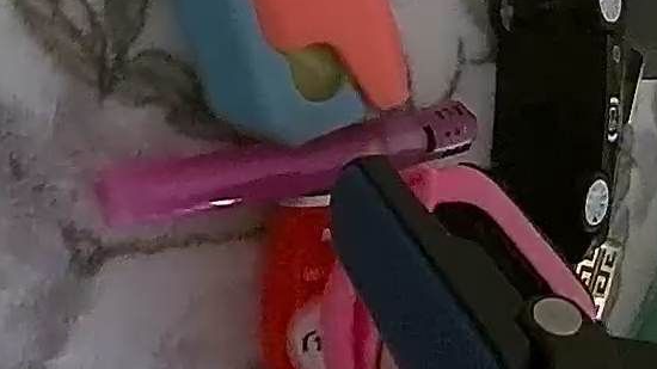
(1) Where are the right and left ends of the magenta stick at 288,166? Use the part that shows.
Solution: 475,115 and 97,204
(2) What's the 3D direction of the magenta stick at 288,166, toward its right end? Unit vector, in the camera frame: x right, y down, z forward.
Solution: [0.89, -0.21, 0.40]
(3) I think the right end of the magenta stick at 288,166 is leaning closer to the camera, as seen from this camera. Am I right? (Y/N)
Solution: N
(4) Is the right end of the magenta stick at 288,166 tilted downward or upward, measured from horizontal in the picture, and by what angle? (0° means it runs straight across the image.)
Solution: Upward by 13 deg
